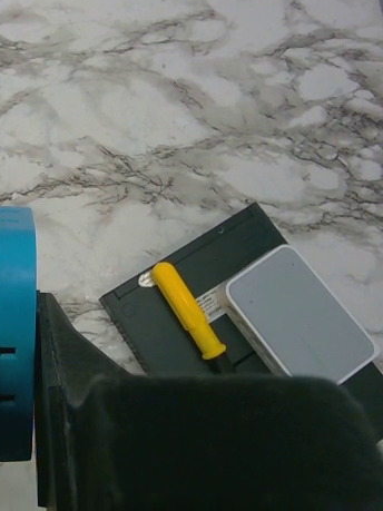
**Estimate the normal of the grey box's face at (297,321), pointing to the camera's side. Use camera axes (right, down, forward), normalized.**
[0.30, -0.24, -0.92]

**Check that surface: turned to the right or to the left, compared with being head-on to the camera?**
Right

